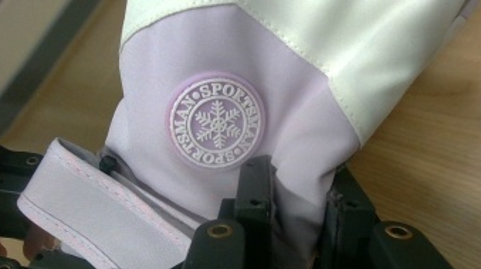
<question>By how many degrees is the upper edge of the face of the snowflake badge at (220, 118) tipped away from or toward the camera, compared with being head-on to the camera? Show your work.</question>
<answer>Normal (right, down, forward): x=-0.20, y=0.15, z=-0.97
Result: Toward the camera by 6°</answer>
